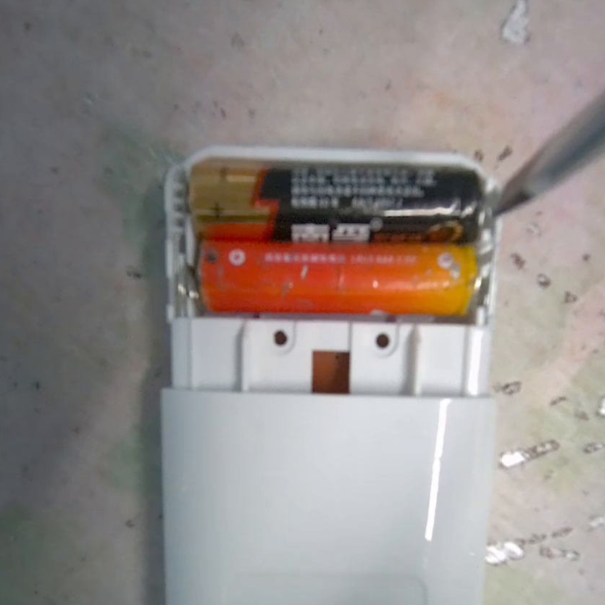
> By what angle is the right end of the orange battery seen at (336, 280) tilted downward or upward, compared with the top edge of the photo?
downward by 2°
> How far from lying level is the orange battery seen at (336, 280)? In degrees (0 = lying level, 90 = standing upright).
2°
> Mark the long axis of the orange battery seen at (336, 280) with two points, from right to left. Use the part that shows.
(476, 285) and (198, 275)
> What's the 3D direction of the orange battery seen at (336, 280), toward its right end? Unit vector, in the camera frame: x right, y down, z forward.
[1.00, 0.03, 0.00]
